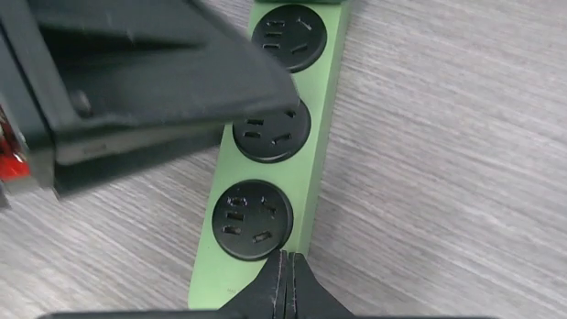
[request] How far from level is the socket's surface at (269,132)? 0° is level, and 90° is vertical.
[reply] 1 degree
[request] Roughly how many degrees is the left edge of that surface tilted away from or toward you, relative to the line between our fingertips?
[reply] Away from me by 9 degrees
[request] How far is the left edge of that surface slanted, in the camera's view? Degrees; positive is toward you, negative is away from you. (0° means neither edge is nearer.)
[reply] -13
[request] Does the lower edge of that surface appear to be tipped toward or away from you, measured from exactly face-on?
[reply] Toward me
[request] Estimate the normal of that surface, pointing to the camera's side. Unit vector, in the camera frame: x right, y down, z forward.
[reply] x=-0.18, y=-0.34, z=-0.92
